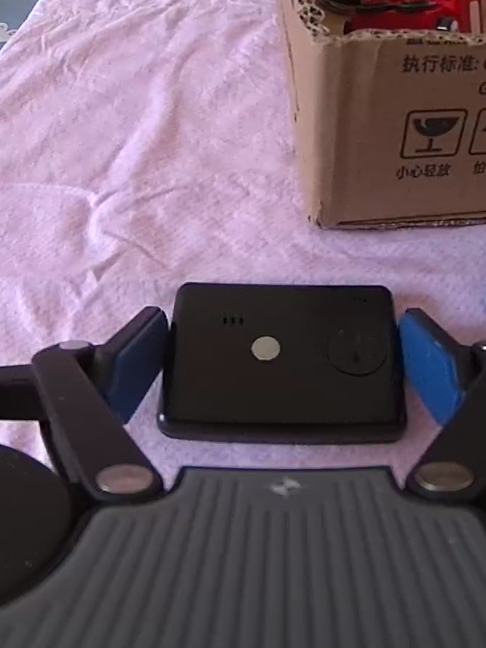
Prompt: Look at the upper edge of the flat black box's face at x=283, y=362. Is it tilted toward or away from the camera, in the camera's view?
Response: Away

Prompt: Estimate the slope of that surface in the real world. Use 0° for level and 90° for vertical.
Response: 4 deg

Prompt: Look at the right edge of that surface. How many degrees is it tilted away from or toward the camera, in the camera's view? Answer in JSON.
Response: {"direction": "toward", "degrees": 1}

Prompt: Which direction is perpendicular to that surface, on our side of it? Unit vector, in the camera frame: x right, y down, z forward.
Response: (-0.08, -0.50, -0.86)

